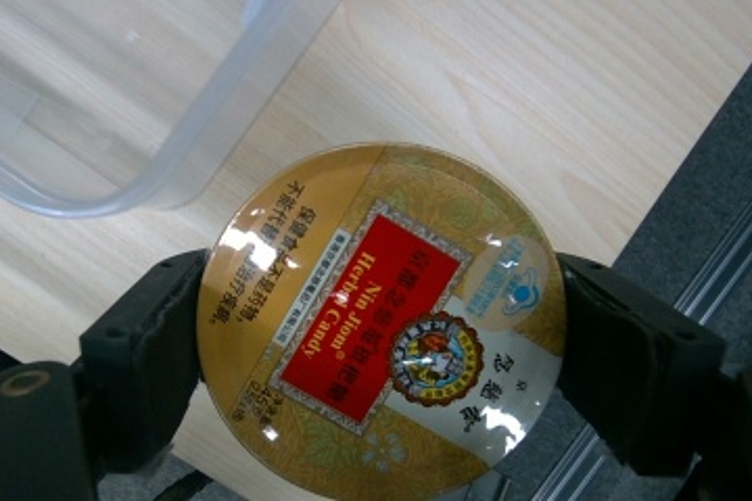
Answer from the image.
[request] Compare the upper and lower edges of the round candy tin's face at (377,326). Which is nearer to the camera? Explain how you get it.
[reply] Normal (right, down, forward): x=0.11, y=0.10, z=-0.99
Result: Upper
